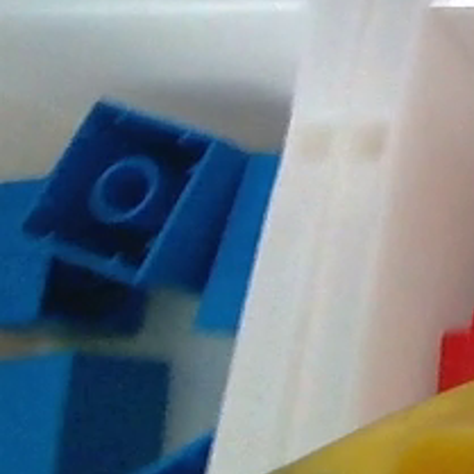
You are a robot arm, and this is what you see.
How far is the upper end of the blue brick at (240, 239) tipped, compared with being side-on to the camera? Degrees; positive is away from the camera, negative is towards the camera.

9

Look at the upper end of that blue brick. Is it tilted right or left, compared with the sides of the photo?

Right.

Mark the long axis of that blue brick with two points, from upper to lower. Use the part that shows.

(266, 153) and (213, 329)

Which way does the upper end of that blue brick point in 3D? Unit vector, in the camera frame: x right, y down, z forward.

(0.22, -0.96, 0.16)

